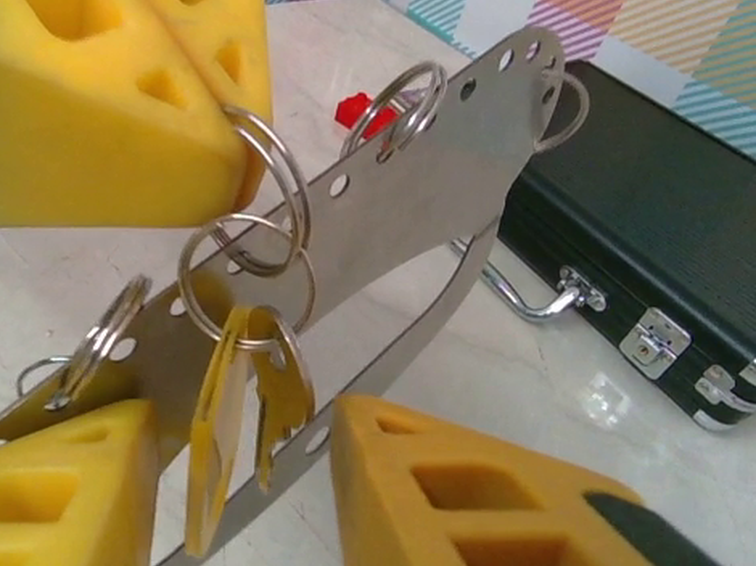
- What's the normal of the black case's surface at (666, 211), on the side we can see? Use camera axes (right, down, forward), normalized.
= (0.24, -0.67, -0.70)
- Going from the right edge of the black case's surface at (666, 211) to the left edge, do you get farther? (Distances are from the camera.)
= No
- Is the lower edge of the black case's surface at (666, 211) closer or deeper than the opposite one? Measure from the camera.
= Closer
